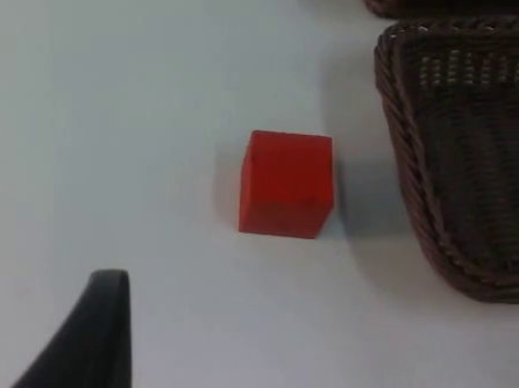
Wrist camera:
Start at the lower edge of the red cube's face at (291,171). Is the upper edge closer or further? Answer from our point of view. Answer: further
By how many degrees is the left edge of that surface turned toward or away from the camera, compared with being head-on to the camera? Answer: 10 degrees toward
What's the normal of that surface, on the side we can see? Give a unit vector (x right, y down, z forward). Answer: x=0.12, y=-0.45, z=-0.88
